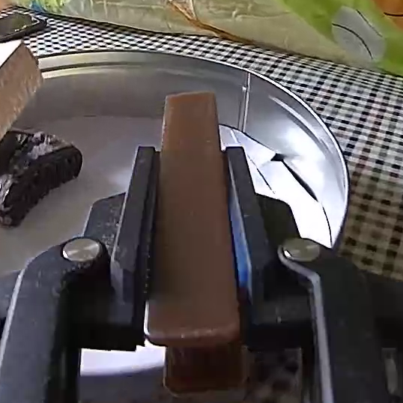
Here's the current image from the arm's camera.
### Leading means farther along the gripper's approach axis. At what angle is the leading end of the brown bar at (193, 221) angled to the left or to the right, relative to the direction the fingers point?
right by 1°

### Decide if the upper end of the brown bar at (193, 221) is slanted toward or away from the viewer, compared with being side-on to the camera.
away

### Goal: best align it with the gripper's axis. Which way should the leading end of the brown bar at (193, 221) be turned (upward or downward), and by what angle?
turn it down by 12°

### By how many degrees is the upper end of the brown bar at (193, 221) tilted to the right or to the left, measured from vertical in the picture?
0°

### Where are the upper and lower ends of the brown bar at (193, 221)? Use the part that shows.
(193, 93) and (192, 348)

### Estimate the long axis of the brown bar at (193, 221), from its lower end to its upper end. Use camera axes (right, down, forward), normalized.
[-0.01, -0.73, 0.68]

